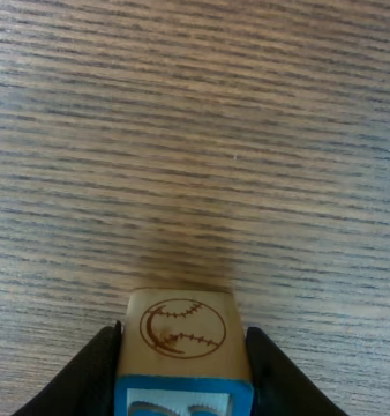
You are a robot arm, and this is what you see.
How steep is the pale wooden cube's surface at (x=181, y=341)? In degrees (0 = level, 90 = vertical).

90 deg

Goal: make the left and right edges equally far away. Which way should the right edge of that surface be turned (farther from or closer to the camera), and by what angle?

turn it closer to the camera by 4 deg

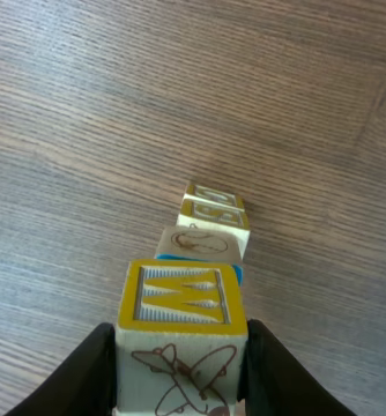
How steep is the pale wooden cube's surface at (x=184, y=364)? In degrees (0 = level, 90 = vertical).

6 deg

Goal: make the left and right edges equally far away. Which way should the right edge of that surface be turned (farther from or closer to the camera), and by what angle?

turn it closer to the camera by 2 deg

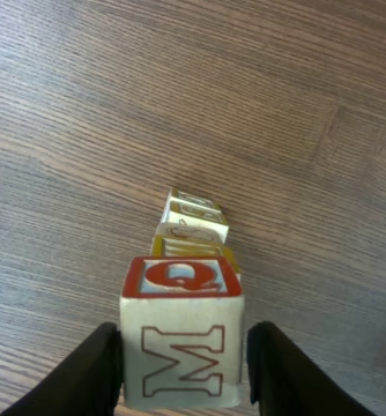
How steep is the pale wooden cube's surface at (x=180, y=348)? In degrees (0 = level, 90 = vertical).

6 deg

